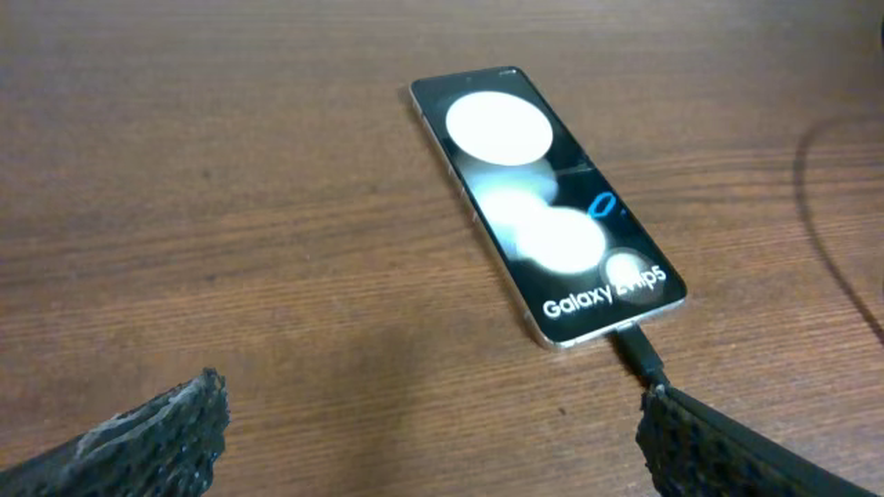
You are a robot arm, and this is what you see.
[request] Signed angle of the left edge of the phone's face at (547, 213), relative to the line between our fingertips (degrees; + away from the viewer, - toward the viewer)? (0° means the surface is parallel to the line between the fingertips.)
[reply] -4
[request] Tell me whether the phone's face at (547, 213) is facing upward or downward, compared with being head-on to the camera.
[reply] up
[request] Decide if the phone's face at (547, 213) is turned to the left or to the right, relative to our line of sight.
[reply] right
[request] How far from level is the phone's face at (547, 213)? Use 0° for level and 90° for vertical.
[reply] 1°
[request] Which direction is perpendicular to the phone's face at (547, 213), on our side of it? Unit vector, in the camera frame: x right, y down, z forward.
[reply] x=0.08, y=-0.56, z=-0.82
